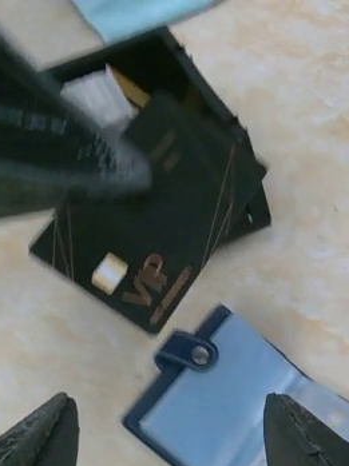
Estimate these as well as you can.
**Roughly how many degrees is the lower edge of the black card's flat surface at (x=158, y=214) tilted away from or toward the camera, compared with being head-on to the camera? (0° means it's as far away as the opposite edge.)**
Toward the camera by 25 deg

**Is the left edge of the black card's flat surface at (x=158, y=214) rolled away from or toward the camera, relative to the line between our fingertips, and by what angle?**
Toward the camera by 11 deg

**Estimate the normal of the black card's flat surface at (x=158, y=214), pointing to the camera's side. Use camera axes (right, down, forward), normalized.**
(0.17, -0.39, -0.90)

